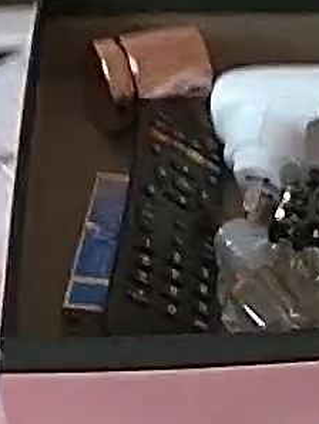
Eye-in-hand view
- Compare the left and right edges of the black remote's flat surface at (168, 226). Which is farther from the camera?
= Right
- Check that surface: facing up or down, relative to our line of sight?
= Up
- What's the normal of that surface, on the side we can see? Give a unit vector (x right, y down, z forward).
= x=0.41, y=-0.65, z=-0.64
